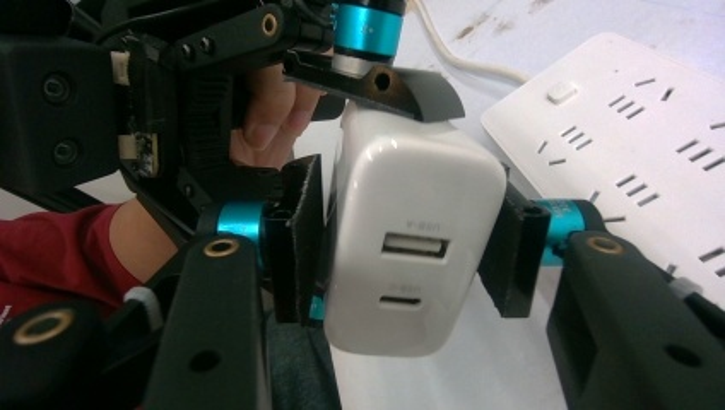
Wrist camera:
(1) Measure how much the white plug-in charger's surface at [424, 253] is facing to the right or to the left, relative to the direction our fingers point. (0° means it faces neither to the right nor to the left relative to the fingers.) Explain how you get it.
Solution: Normal (right, down, forward): x=0.05, y=0.40, z=-0.92
Fingers: x=-0.01, y=-0.31, z=0.95
Result: 3 deg right.
